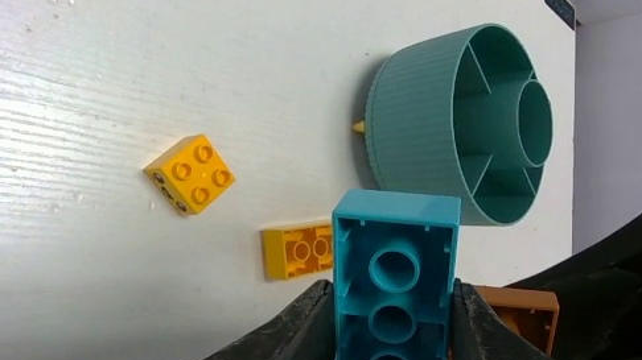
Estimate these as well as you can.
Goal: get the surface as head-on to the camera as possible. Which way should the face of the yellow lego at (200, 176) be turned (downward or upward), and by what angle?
turn it downward by 3 degrees
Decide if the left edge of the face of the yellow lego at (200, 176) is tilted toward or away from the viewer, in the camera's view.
toward the viewer
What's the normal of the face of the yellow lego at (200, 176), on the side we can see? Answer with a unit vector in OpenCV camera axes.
(0.65, -0.04, -0.76)
